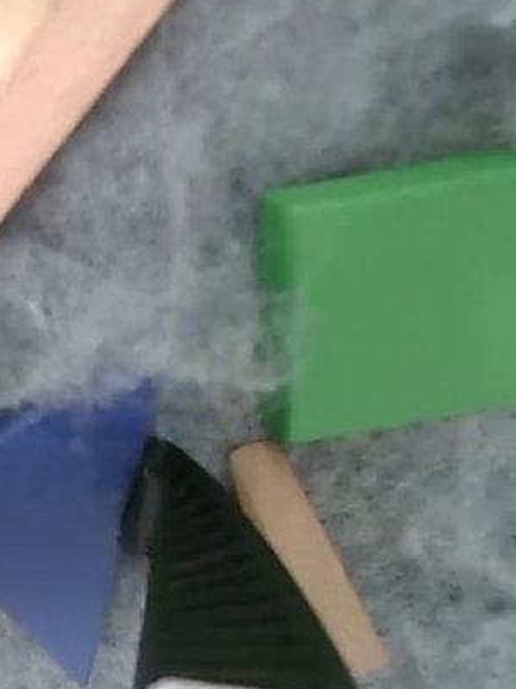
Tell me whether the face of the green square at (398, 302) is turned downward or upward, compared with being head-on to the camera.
down
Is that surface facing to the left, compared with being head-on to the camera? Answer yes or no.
no
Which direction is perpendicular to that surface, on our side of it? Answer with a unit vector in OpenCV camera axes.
x=0.34, y=0.40, z=-0.85
